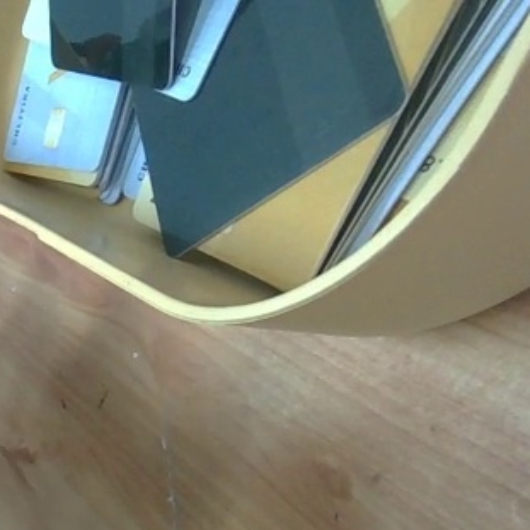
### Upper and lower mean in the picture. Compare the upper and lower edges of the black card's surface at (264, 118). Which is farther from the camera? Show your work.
Normal (right, down, forward): [-0.65, -0.13, -0.75]
Result: the upper edge

